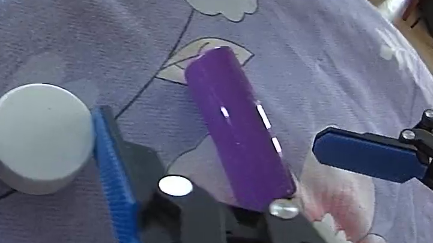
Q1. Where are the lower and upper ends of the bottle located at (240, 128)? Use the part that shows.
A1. (270, 206) and (204, 51)

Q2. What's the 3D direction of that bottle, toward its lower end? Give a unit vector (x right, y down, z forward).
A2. [0.42, 0.89, -0.16]

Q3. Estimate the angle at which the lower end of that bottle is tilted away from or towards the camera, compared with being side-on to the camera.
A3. 7° towards.

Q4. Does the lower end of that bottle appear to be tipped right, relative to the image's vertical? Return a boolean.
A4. True

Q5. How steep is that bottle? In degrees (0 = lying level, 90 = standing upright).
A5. 0°.

